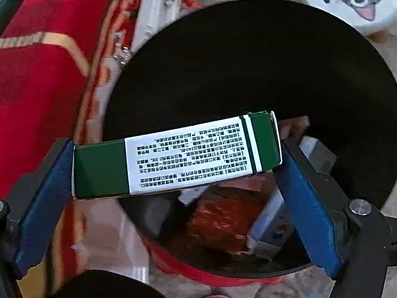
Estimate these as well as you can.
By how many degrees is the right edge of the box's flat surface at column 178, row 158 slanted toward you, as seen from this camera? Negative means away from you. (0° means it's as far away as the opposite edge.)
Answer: 8
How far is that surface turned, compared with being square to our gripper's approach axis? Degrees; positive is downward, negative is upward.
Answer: -42
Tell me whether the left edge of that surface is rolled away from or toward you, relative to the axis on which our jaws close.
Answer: away from me
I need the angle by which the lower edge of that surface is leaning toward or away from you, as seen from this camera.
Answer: toward me by 10 deg
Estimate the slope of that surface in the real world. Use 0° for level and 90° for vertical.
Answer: 10 deg
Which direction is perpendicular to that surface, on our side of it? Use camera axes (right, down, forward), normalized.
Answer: x=-0.08, y=-0.20, z=-0.98
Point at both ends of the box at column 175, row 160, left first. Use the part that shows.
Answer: column 69, row 179 and column 279, row 133
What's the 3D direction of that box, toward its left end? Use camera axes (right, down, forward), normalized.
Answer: x=-0.97, y=0.23, z=0.03
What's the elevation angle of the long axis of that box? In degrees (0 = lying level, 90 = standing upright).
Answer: 1 deg
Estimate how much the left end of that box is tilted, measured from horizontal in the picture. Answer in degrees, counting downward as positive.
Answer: 12
